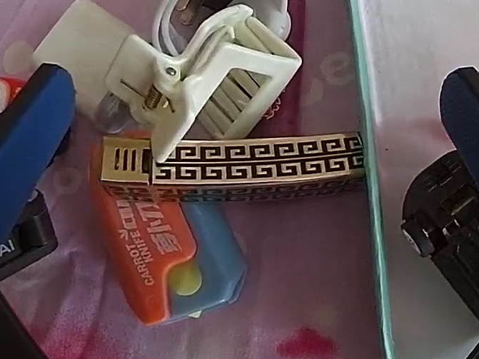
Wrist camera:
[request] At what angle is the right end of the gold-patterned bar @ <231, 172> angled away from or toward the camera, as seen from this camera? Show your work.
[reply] Ends: right <364, 162>; left <99, 169>
Axis, left to right (right, down, forward): (1.00, -0.04, 0.05)
Result: away from the camera by 2°
